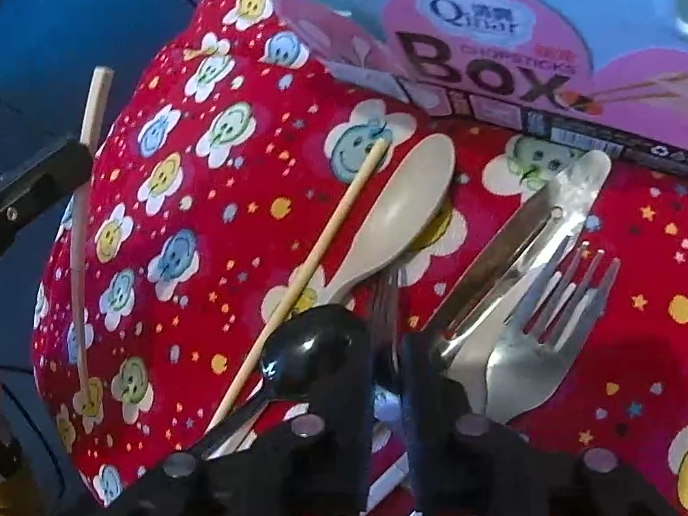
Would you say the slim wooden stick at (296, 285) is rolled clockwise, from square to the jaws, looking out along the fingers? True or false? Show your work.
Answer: Ends: upper (386, 141); lower (211, 431)
Axis, lower to upper (right, down, forward): x=0.53, y=-0.85, z=-0.05
Fingers: x=0.09, y=-0.30, z=0.95
Result: true
